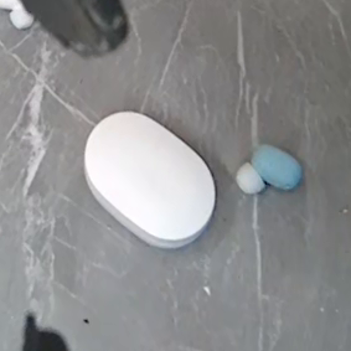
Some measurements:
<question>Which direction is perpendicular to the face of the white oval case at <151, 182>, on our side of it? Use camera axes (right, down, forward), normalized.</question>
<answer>[0.11, -0.27, -0.96]</answer>
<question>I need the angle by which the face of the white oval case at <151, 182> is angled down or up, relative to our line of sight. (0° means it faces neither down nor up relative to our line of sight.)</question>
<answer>15 degrees up</answer>
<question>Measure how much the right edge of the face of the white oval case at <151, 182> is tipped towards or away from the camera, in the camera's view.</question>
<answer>5 degrees away</answer>
